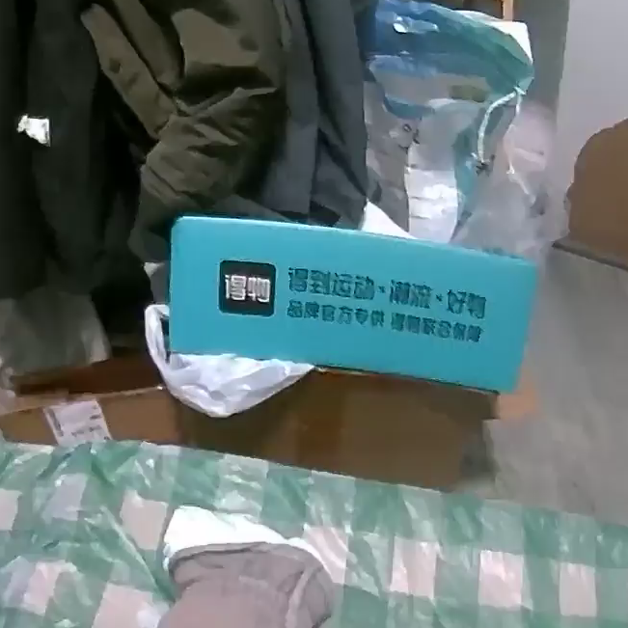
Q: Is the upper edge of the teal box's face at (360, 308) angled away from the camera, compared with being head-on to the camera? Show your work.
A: Normal (right, down, forward): [0.00, 0.26, -0.96]
Result: No.
